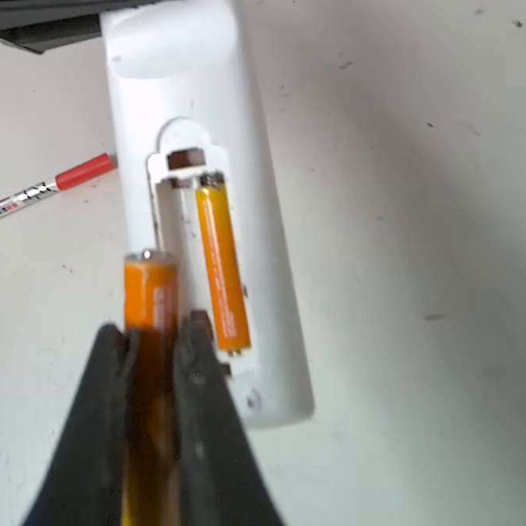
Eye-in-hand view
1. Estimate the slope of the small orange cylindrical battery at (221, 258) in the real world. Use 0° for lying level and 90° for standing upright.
35 degrees
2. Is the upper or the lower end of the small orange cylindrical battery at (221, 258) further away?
lower
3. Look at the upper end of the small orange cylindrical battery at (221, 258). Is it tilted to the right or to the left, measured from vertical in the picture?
left
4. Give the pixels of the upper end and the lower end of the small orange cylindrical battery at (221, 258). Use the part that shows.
(207, 173) and (236, 352)
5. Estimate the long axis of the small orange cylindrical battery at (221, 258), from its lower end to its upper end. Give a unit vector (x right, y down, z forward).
[-0.16, -0.97, -0.16]
